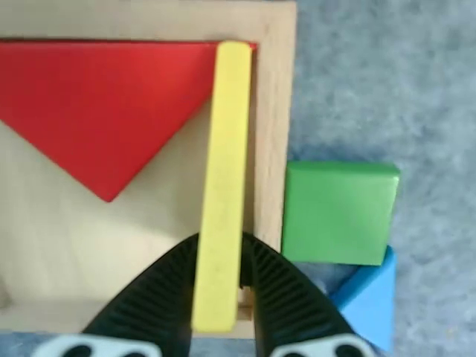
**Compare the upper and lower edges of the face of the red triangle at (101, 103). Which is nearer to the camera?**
upper

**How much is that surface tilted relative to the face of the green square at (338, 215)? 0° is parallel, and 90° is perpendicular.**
3 degrees

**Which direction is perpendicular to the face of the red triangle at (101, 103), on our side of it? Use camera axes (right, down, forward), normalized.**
(-0.05, 0.37, -0.93)

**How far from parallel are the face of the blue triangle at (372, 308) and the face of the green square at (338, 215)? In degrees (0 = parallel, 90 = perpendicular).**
6 degrees

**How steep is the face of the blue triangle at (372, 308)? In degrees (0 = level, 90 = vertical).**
4 degrees

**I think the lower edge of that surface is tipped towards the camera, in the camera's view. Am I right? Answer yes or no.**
no

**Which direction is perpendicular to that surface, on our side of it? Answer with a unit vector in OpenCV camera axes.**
(-0.01, 0.32, -0.95)

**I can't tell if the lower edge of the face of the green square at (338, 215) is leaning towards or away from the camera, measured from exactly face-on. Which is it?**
away

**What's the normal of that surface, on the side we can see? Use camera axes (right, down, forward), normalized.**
(-0.09, 0.39, -0.91)

